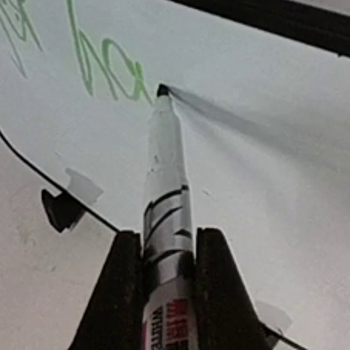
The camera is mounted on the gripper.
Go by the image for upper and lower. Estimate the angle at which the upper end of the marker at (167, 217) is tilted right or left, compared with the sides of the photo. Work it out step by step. Ends: upper (165, 85); lower (169, 349)
Result: 1 deg left
